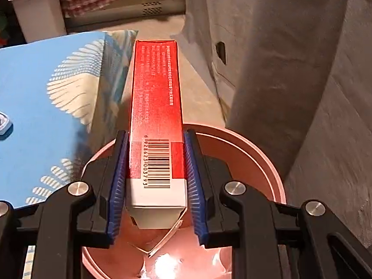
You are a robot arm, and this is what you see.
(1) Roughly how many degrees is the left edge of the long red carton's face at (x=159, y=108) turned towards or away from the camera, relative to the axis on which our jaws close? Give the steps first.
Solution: Normal (right, down, forward): (0.09, -0.47, -0.88)
Line between the fingertips: (0.99, -0.01, 0.12)
Result: Away by 1°.
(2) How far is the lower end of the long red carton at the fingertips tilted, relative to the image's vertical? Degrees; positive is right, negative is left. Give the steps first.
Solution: Ends: lower (x=160, y=229); upper (x=154, y=40)
Result: 2
